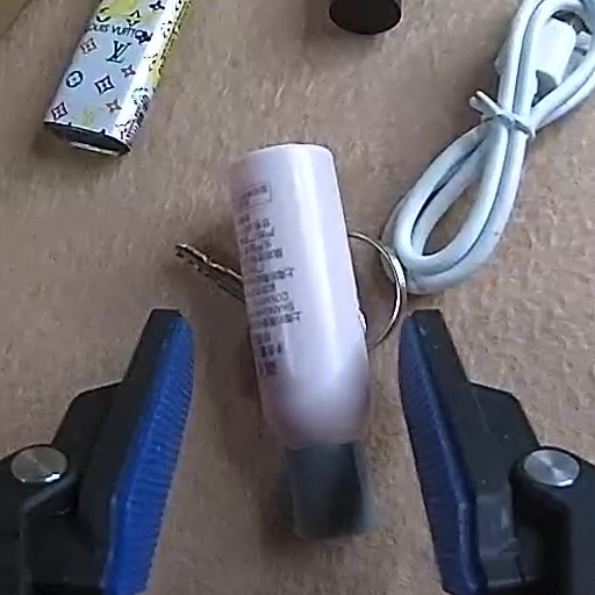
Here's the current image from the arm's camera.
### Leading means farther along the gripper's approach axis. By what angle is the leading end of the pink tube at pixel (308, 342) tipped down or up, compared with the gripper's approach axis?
Up by 60°

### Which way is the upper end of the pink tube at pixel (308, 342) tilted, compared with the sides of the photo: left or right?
Left

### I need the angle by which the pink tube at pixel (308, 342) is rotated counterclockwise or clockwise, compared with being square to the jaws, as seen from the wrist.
Counterclockwise by 9°

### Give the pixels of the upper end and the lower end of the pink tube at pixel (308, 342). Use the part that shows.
(281, 145) and (337, 539)

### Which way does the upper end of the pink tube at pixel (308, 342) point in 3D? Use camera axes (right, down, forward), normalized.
(-0.14, -0.99, 0.05)

